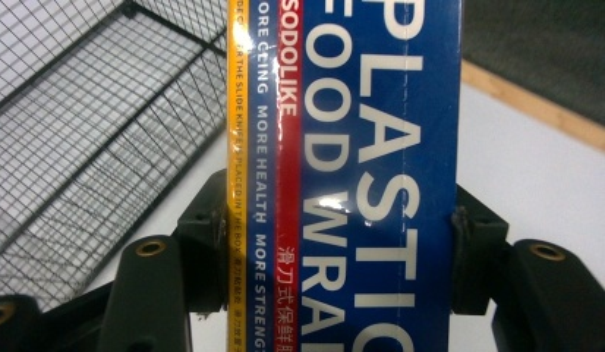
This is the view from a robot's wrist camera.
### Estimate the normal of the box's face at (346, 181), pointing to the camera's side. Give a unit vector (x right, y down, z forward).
[0.02, 0.07, -1.00]

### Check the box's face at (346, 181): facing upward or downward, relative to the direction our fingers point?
up

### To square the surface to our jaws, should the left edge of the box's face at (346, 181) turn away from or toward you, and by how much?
turn it toward me by 1°

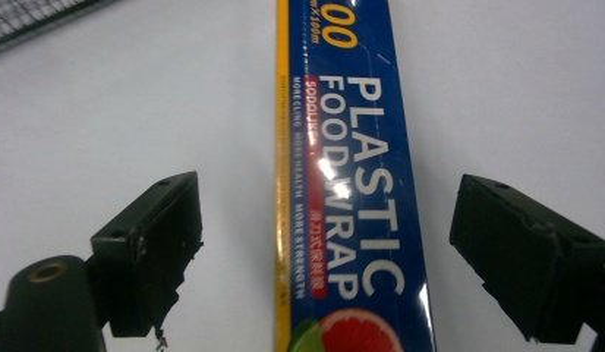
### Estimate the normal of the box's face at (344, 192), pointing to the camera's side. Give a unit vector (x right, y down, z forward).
[0.04, -0.32, -0.95]

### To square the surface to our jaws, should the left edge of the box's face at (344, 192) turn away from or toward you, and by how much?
turn it away from me by 1°

